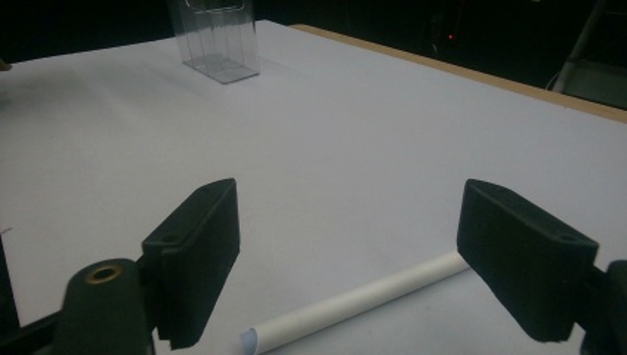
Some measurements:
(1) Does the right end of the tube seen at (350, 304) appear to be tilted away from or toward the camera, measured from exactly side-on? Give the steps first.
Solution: Ends: right (465, 259); left (233, 349)
Axis, left to right (right, down, forward): [0.92, -0.22, 0.32]
Result: away from the camera
